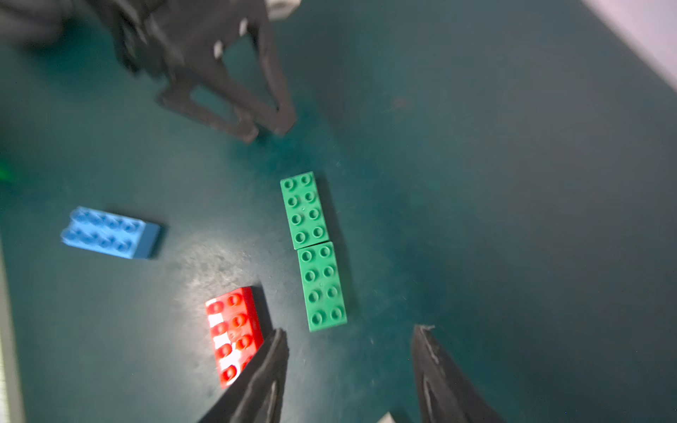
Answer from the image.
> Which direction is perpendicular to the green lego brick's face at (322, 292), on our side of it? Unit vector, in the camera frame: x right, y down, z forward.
x=0.01, y=-0.28, z=-0.96
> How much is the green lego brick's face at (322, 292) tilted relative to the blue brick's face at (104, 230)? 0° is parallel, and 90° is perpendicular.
1 deg
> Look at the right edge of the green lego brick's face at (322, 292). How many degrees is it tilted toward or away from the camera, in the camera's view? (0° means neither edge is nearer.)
3 deg toward the camera
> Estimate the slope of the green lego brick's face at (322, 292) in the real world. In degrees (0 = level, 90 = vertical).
1 deg
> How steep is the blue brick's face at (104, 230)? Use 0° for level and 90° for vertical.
2 deg
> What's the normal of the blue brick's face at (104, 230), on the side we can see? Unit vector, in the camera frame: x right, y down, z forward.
x=0.01, y=-0.29, z=-0.96
